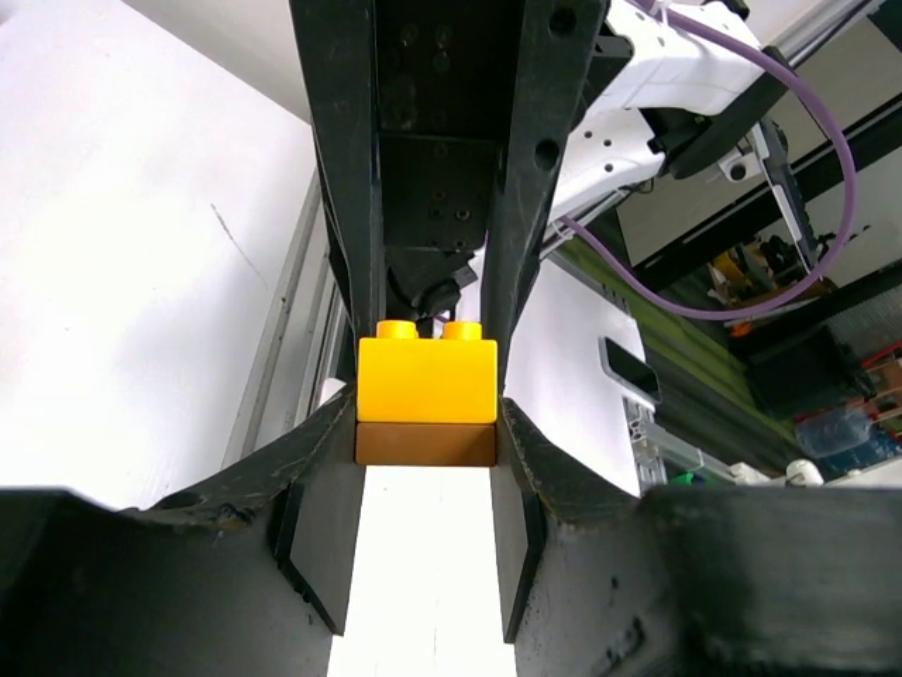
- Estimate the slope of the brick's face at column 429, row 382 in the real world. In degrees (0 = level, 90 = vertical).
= 43°
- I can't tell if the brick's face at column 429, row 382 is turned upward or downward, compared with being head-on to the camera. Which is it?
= up
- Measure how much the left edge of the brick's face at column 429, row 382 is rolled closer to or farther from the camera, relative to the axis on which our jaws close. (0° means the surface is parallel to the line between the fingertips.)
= 2° closer
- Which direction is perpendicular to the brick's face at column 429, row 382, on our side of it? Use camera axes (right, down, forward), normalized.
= (0.03, -0.24, -0.97)
